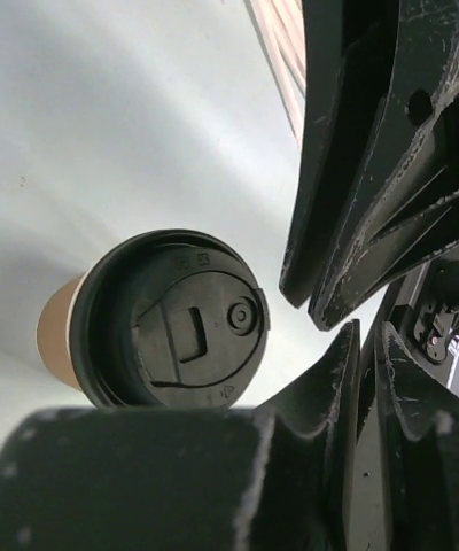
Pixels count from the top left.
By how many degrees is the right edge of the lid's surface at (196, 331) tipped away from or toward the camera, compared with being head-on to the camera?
away from the camera by 33 deg

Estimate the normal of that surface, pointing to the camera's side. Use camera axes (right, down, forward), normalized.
[0.60, -0.14, -0.79]

